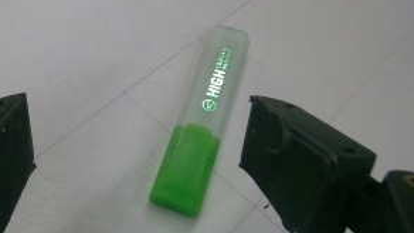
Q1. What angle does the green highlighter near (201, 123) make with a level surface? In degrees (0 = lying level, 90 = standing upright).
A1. 0 degrees.

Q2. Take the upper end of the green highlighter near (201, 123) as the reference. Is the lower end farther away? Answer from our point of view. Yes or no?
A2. No.

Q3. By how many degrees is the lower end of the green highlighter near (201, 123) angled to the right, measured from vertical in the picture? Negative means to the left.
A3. -17

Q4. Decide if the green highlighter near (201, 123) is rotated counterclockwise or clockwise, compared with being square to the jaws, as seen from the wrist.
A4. Clockwise.

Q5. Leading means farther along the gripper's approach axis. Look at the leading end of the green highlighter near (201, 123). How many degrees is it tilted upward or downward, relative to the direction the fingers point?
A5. 43 degrees upward.

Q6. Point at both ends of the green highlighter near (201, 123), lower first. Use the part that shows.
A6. (174, 211) and (230, 27)

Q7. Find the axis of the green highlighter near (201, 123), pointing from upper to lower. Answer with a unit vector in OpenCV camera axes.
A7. [-0.21, 0.77, -0.60]

